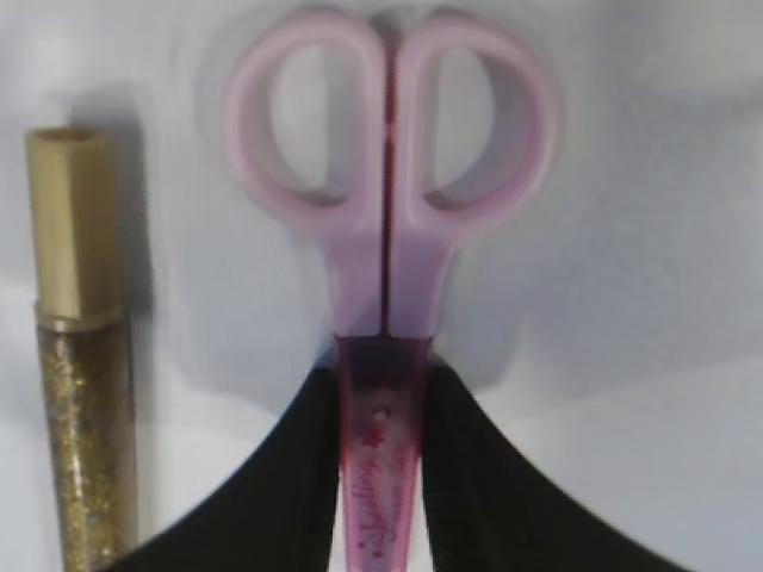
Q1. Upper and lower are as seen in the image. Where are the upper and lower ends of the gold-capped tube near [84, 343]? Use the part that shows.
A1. [67, 128] and [101, 569]

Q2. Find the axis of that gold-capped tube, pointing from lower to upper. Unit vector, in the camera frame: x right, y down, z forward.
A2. [0.13, -0.90, -0.42]

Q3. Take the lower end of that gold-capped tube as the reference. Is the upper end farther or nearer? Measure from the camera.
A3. Nearer

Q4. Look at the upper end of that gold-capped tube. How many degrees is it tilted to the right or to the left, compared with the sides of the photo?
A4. 4 deg left

